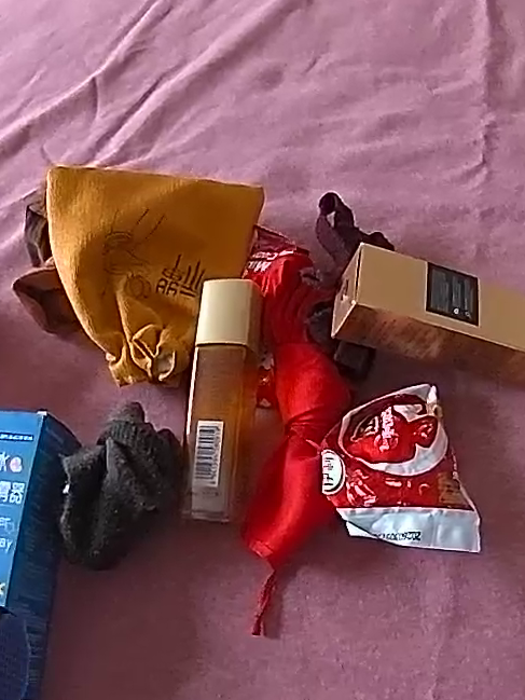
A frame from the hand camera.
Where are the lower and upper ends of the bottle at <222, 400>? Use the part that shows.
<216, 521> and <230, 278>
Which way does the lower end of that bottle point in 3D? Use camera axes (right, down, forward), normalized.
x=-0.04, y=0.94, z=-0.33
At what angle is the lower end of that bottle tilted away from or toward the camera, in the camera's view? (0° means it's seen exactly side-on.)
Toward the camera by 15 deg.
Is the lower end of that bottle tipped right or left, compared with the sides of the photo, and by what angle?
Left by 3 deg.
